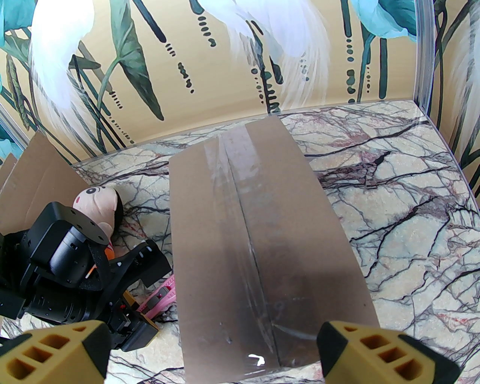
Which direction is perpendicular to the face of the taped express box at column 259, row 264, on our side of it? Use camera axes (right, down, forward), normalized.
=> [-0.25, -0.55, -0.80]
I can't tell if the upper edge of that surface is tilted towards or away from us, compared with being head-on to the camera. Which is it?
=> Away from us.
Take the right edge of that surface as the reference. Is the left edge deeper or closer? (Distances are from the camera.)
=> Deeper.
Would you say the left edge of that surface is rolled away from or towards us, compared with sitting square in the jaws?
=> Away from us.
